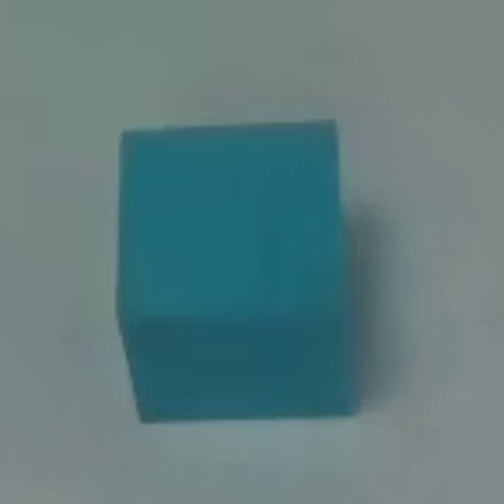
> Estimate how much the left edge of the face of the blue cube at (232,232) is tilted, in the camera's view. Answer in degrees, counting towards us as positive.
-4
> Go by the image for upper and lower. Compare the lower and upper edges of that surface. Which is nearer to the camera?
The lower edge.
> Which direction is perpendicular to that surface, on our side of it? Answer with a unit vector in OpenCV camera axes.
x=-0.05, y=-0.48, z=-0.87
